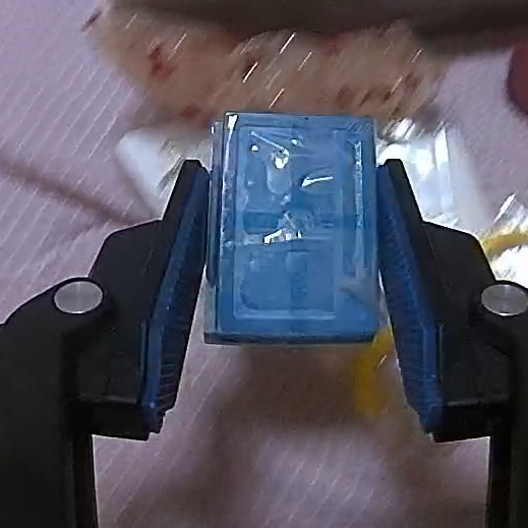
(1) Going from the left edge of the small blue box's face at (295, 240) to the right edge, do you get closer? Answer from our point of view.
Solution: No.
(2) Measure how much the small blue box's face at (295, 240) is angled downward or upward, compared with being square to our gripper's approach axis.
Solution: 40 degrees up.
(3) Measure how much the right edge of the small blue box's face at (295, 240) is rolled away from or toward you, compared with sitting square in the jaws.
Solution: 8 degrees away.
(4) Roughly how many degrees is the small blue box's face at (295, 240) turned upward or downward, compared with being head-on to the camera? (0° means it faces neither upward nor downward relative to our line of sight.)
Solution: 6 degrees up.
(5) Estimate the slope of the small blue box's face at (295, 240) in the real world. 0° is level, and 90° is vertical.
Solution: 12 degrees.
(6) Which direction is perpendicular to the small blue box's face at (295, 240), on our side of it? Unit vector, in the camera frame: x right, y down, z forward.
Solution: (0.11, -0.06, -0.99)
